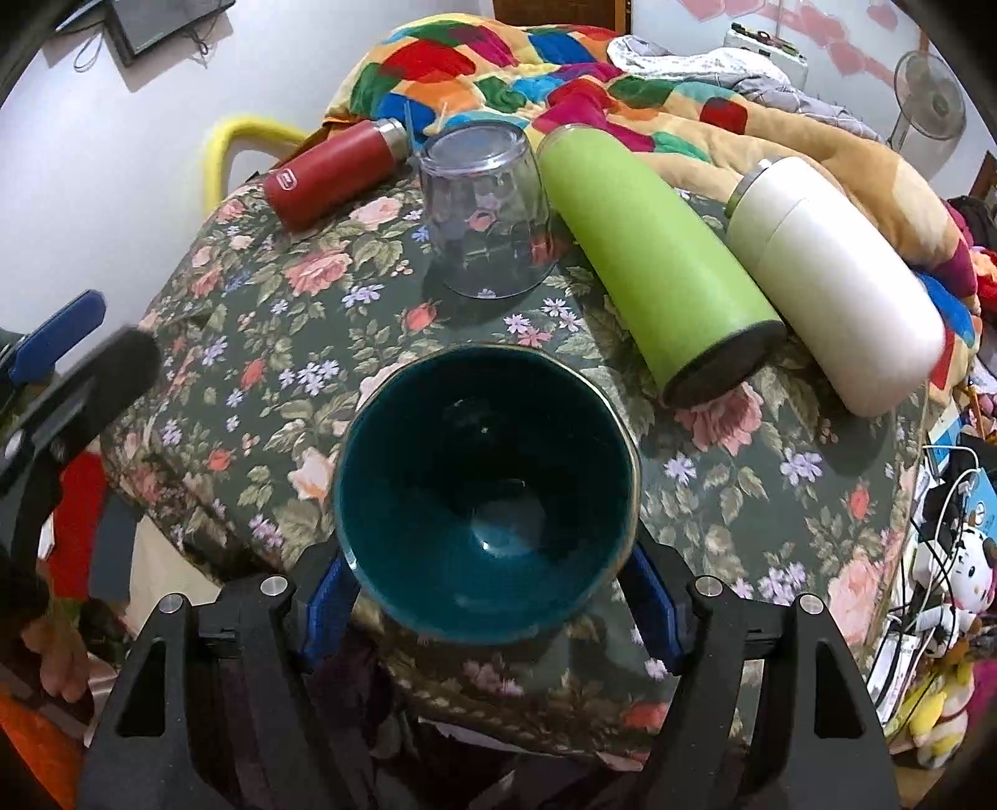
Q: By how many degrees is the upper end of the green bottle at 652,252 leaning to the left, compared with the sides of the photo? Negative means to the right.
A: 36
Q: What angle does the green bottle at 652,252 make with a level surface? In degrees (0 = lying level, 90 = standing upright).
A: 1°
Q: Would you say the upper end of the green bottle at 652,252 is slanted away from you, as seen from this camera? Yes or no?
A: Yes
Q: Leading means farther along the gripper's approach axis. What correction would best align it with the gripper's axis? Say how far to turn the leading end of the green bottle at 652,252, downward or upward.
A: Turn it downward by 49°
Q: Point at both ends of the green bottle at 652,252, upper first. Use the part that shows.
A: 549,133 and 735,386
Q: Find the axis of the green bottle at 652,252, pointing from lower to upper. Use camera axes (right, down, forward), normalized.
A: (-0.25, -0.86, 0.44)
